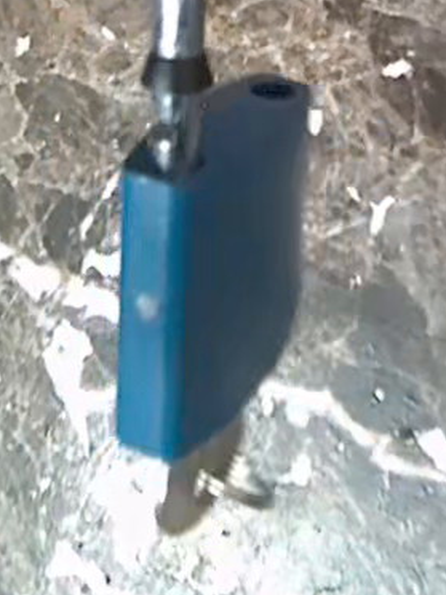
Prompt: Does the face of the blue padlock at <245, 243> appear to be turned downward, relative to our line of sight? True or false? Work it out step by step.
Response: Normal (right, down, forward): [0.86, 0.21, -0.46]
Result: true

